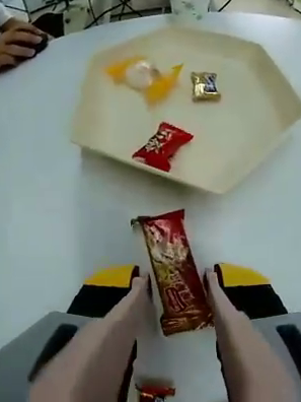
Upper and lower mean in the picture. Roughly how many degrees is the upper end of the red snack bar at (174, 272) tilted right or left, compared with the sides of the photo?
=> Left by 16 degrees.
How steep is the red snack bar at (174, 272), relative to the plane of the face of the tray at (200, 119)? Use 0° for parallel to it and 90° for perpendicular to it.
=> 2 degrees.
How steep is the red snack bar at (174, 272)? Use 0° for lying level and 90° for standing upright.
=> 1 degree.
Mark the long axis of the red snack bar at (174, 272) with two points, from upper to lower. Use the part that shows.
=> (158, 212) and (192, 330)
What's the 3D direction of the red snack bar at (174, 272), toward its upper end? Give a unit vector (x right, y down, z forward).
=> [-0.21, -0.90, 0.37]
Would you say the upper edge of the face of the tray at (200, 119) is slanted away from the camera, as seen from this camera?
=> Yes.
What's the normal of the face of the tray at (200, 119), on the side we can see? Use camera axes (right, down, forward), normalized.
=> [-0.12, -0.31, -0.94]
